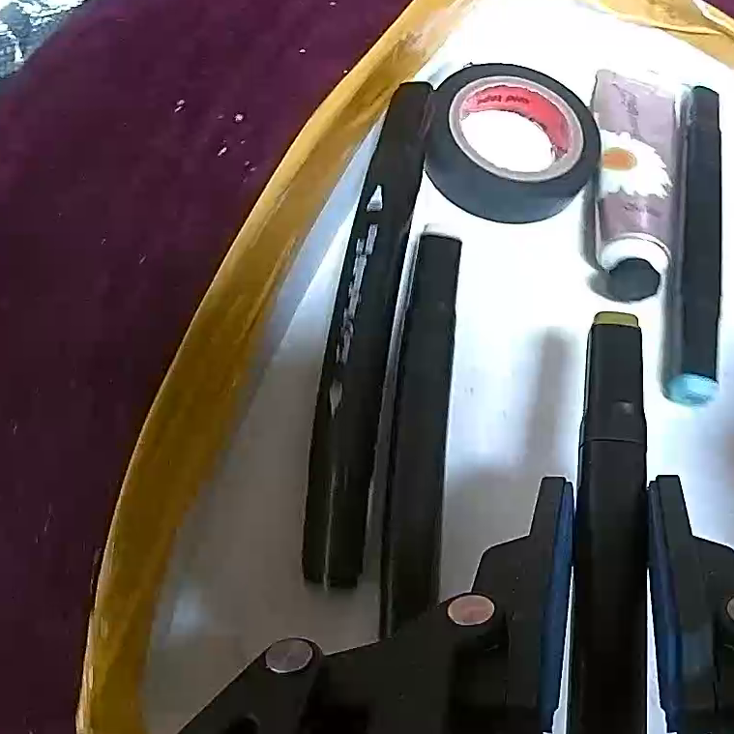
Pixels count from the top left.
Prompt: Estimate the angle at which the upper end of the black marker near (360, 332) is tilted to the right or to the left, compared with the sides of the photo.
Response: 10° right.

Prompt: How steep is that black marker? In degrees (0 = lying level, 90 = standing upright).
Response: 4°.

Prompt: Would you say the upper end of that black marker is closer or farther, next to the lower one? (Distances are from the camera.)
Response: Farther.

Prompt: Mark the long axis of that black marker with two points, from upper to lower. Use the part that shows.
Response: (421, 82) and (329, 586)

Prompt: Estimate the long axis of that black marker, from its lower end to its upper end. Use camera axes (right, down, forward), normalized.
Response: x=0.16, y=-0.95, z=0.27

